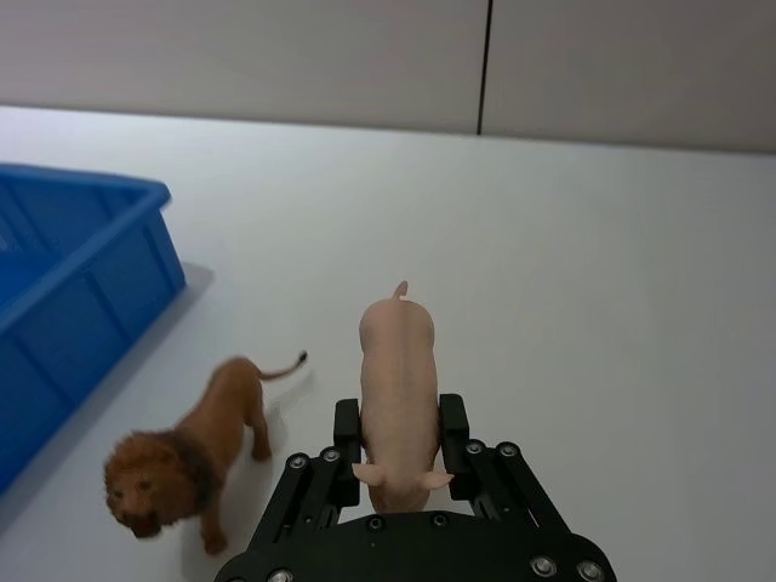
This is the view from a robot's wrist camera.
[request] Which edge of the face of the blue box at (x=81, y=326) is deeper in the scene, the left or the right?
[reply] right
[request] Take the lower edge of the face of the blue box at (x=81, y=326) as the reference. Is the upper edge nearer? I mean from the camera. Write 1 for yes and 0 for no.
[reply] 1
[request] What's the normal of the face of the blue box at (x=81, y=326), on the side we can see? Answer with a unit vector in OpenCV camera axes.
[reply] [0.97, 0.21, -0.15]
